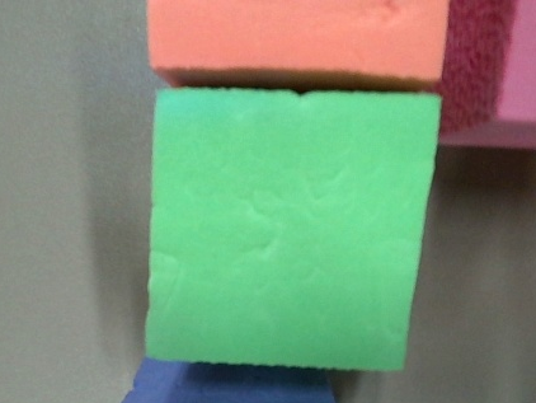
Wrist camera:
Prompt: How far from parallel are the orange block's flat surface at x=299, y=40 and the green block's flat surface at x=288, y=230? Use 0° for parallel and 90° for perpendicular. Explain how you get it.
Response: Normal (right, down, forward): (-0.01, 0.09, -1.00)
Other normal: (-0.02, 0.03, -1.00)
Result: 4°.

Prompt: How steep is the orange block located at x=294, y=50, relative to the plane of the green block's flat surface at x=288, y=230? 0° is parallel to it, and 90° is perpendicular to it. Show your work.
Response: Ends: left x=149, y=48; right x=443, y=53
Axis, right to left (right, down, forward): (-1.00, -0.03, 0.02)
Other normal: (-0.02, 0.03, -1.00)
Result: 0°.

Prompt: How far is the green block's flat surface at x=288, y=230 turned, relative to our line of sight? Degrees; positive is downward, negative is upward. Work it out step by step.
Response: Normal (right, down, forward): (-0.02, 0.03, -1.00)
Result: 5

